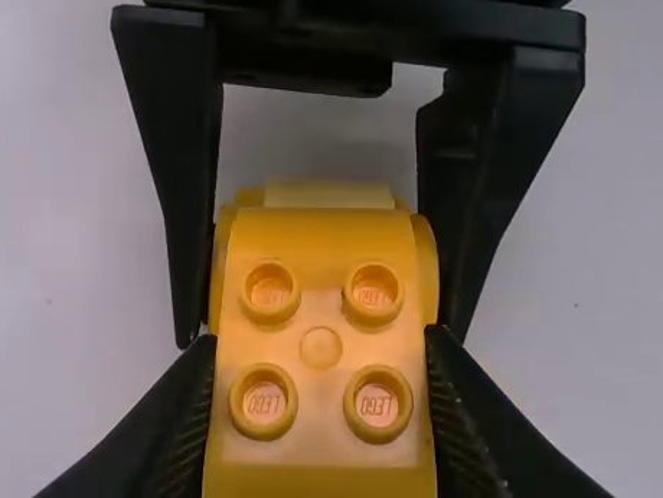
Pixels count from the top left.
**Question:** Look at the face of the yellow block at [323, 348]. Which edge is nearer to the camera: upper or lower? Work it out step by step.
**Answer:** Normal (right, down, forward): (0.05, -0.43, -0.90)
Result: The lower edge

